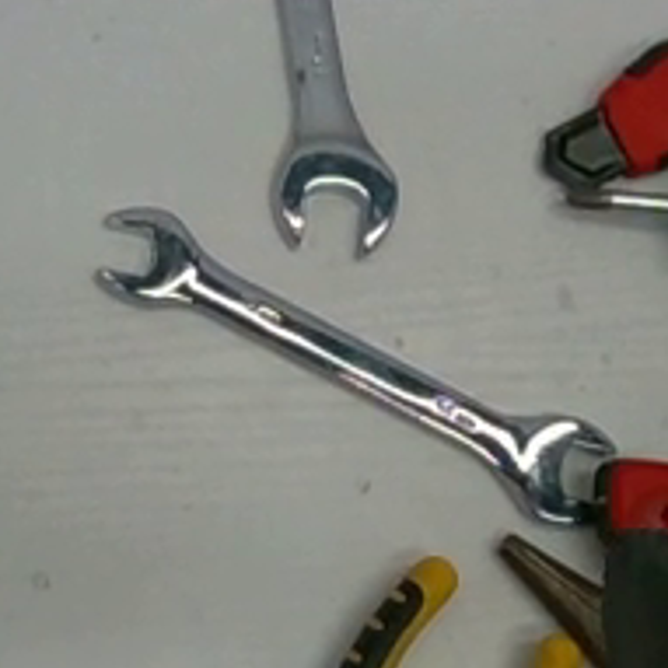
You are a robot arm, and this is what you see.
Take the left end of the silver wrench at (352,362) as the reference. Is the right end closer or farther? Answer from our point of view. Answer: farther
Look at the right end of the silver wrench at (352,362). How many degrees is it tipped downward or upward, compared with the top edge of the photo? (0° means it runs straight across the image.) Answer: down by 27°
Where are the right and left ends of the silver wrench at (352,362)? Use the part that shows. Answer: (609,494) and (99,231)
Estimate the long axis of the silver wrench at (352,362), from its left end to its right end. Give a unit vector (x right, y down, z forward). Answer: [0.88, 0.46, 0.12]
